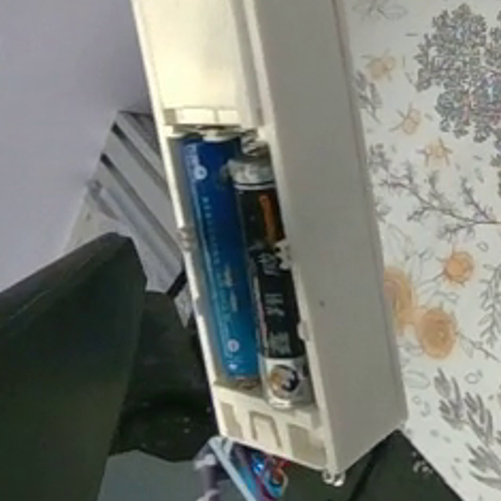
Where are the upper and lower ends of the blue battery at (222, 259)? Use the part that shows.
(199, 133) and (245, 388)

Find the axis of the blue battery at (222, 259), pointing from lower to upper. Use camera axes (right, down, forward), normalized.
(-0.17, -0.95, -0.27)

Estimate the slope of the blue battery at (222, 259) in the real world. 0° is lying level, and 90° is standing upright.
21 deg

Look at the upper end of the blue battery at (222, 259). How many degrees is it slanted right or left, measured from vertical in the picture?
10 deg left

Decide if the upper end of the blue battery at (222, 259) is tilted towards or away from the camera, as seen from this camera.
towards

